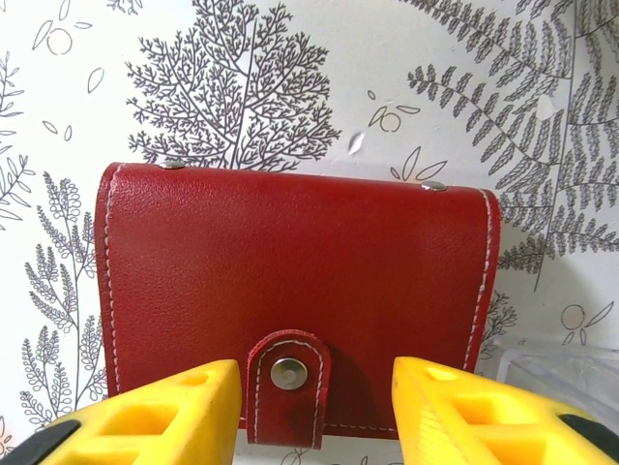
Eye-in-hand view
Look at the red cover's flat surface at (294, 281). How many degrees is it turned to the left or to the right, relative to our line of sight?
to the left by 3 deg

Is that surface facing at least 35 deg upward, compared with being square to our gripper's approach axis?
no

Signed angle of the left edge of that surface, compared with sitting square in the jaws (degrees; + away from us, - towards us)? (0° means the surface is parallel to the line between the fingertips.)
0

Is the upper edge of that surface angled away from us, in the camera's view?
no

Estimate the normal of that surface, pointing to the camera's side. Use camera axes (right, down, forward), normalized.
x=-0.01, y=0.13, z=-0.99

